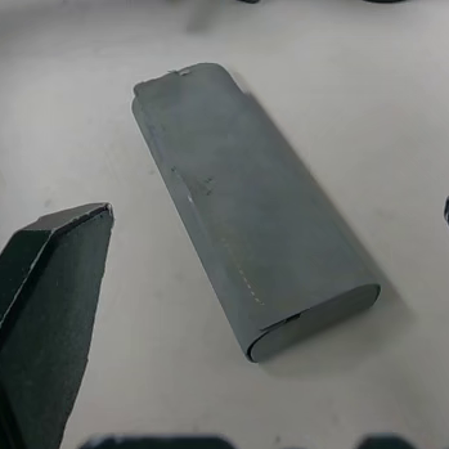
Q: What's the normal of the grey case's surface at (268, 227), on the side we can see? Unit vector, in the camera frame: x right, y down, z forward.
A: x=-0.11, y=-0.58, z=-0.81
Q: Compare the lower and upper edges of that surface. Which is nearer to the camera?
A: the lower edge
